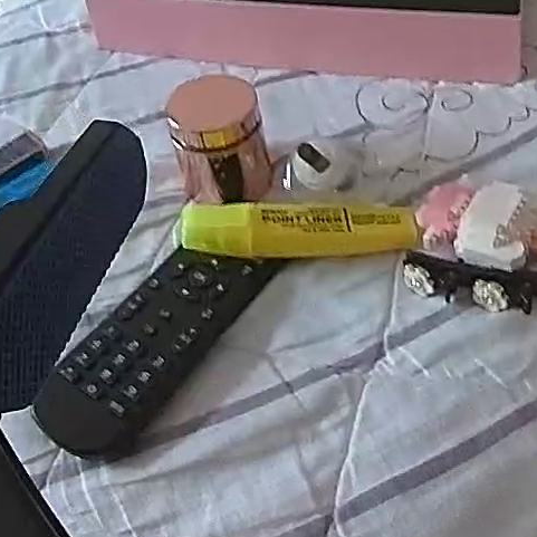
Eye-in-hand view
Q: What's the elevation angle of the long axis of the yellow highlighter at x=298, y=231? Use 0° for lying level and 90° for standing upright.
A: 12 degrees.
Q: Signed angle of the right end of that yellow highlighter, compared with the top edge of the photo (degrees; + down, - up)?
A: -1
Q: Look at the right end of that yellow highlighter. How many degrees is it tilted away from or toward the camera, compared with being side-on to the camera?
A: Away from the camera by 7 degrees.
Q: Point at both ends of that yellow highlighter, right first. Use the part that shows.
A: x=418, y=227 and x=179, y=230
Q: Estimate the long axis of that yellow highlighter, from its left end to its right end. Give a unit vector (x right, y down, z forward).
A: [1.00, -0.03, 0.08]
